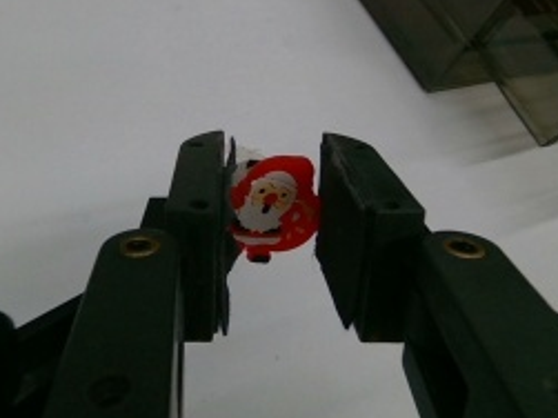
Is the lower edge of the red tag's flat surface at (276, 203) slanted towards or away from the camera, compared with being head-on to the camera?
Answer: Away
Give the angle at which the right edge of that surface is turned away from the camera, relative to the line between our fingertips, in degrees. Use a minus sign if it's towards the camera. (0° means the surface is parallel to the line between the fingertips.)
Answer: 9
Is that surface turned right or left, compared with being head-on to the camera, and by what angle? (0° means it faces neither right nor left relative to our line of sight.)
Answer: 13 degrees right
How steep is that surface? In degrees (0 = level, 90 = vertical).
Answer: 43 degrees
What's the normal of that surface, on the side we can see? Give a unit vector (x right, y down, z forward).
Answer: x=0.22, y=0.25, z=-0.94
